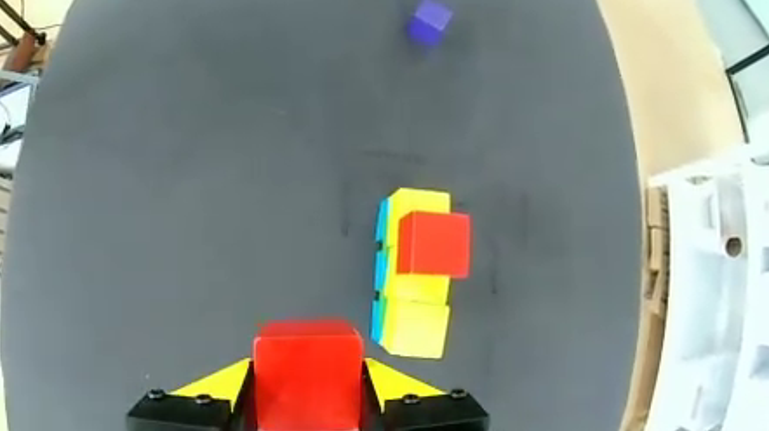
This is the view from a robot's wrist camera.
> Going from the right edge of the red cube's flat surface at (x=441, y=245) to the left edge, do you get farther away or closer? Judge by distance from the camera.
closer
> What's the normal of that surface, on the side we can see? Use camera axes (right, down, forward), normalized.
(0.19, -0.15, -0.97)
